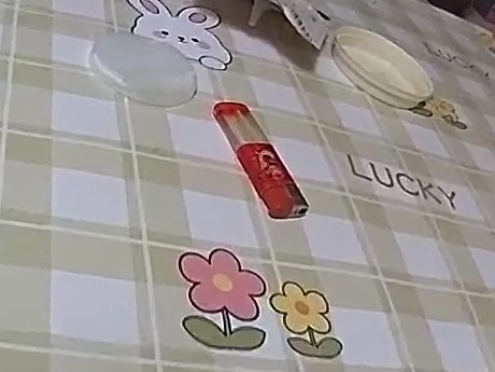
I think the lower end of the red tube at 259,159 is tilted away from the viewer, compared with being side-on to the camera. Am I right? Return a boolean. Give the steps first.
Ends: lower 295,221; upper 223,98
Axis, upper to lower (right, down, forward): x=0.42, y=0.76, z=-0.50
Result: False
